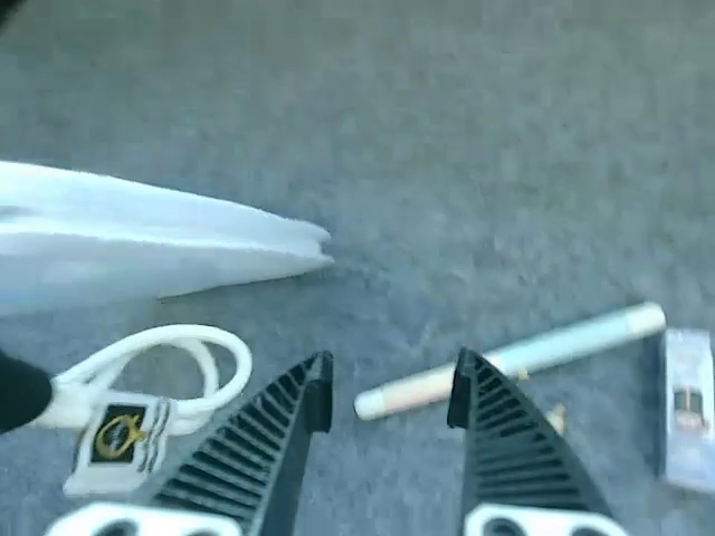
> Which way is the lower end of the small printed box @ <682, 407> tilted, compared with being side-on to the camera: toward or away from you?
toward me
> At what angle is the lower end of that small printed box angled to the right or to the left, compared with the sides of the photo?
0 degrees
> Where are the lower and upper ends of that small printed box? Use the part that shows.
<682, 488> and <682, 330>
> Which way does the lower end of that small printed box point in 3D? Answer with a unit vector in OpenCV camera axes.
x=-0.23, y=0.90, z=-0.38
